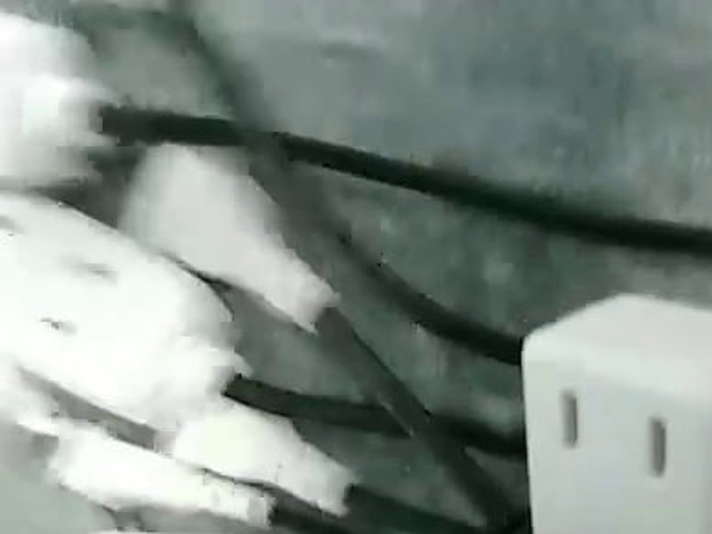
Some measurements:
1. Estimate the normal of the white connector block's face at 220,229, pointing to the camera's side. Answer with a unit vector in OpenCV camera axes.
x=-0.41, y=0.13, z=-0.90
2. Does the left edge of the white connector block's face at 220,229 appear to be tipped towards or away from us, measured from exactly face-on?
Away
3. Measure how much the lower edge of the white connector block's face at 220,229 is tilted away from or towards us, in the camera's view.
Away by 7°
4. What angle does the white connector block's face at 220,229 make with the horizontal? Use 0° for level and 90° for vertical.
2°
